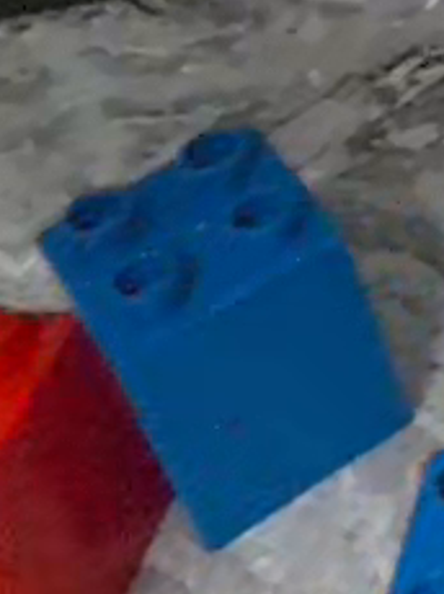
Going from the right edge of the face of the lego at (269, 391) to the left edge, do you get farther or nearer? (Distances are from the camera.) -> Nearer.
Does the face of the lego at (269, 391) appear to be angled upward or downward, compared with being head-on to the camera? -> Down.
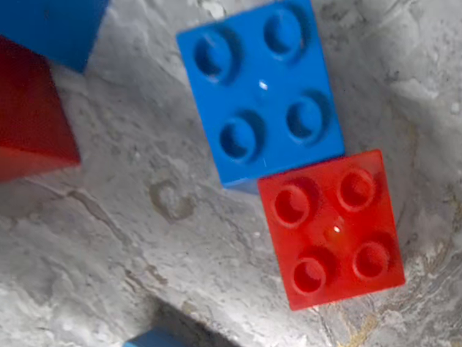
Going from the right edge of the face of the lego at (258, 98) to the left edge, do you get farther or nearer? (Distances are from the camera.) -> Farther.
